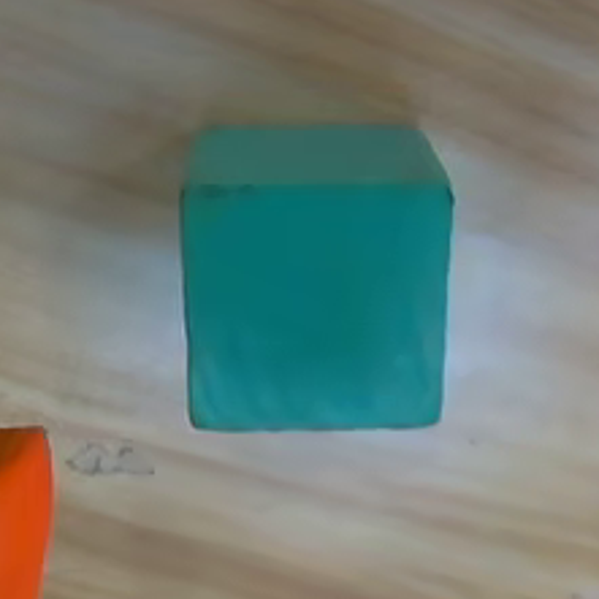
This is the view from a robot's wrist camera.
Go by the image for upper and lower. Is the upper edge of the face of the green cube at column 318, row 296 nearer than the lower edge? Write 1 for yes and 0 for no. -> 1
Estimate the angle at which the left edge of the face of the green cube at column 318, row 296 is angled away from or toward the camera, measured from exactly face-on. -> toward by 1°
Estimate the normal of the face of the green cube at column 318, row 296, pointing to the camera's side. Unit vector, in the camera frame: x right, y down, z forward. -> (0.00, 0.34, -0.94)
